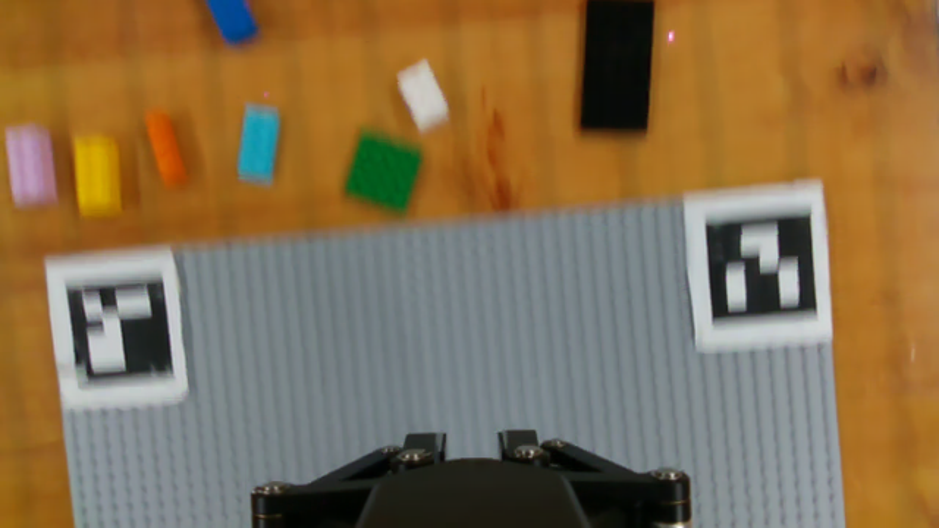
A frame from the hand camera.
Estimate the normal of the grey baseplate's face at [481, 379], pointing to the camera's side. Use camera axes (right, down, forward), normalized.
[-0.05, 0.02, -1.00]
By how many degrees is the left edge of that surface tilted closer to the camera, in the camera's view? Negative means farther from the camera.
-2
